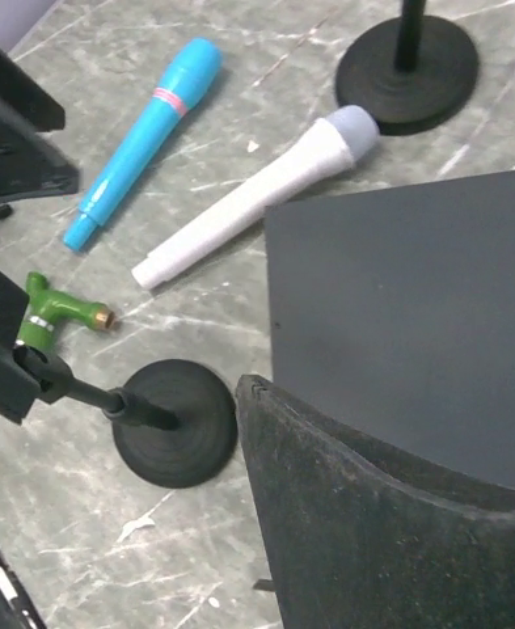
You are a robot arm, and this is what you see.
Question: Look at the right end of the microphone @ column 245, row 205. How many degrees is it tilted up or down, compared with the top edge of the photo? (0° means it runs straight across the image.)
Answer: 36° up.

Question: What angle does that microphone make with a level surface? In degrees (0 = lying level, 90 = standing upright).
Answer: 8°.

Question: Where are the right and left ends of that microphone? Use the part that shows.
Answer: column 370, row 115 and column 137, row 283

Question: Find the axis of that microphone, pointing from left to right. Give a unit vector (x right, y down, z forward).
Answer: (0.83, -0.55, -0.11)

